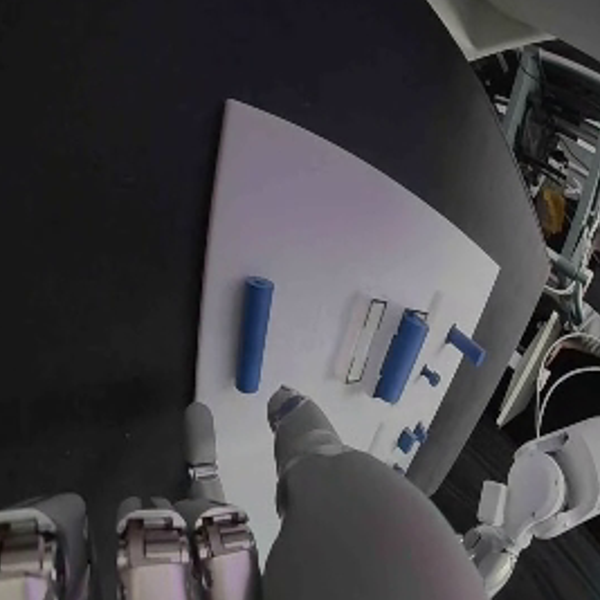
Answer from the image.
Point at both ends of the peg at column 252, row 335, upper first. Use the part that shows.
column 260, row 277 and column 246, row 392
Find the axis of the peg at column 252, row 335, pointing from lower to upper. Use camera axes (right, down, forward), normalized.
(0.21, -0.94, -0.26)
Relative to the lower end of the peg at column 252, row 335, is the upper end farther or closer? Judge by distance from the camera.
Closer.
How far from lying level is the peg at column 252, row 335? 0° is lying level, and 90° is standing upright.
1 degree.
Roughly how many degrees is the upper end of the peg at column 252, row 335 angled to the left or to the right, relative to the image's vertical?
7 degrees right.
